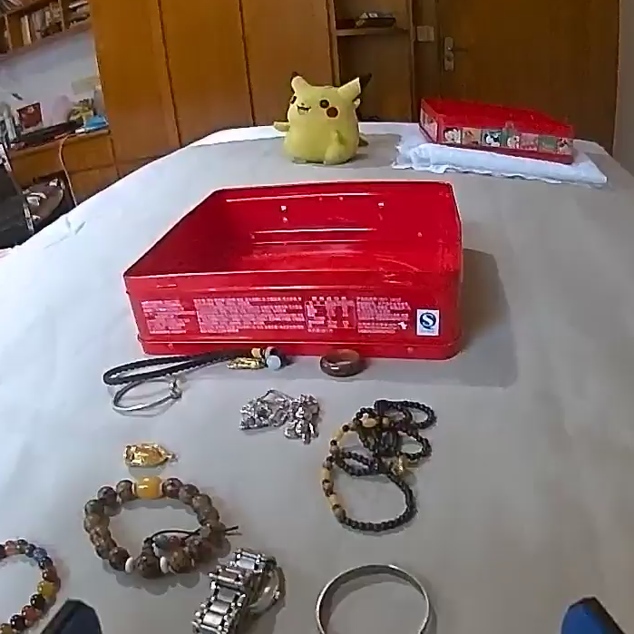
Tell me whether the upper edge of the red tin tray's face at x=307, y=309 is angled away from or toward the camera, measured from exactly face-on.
Toward
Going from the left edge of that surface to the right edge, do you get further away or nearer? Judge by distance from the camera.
Nearer
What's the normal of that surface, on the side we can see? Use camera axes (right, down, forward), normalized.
x=-0.18, y=0.46, z=-0.87
